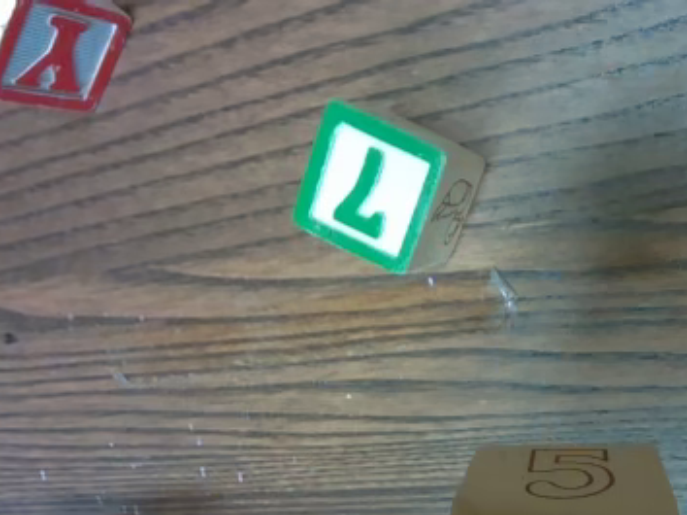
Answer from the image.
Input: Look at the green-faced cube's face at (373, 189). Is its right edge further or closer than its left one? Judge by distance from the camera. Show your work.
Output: Normal (right, down, forward): [-0.46, 0.12, -0.88]
Result: closer
